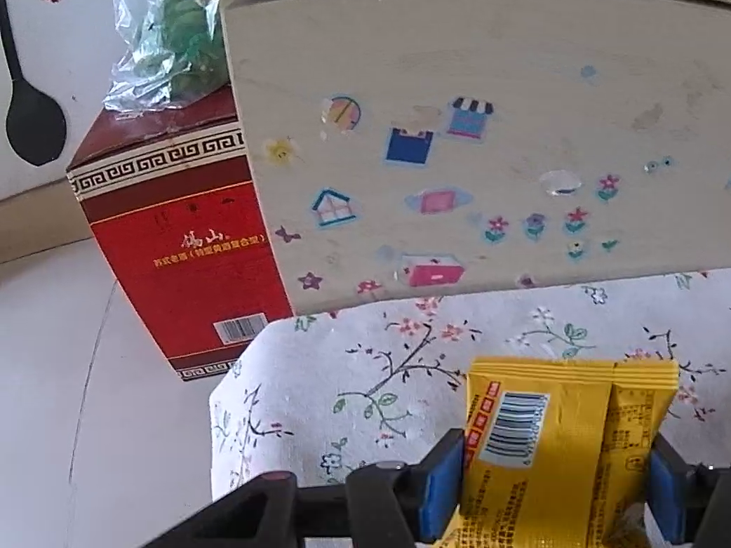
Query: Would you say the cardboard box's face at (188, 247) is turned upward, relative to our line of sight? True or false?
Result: False.
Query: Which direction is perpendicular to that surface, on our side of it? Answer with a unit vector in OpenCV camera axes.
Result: (0.09, 0.67, -0.74)
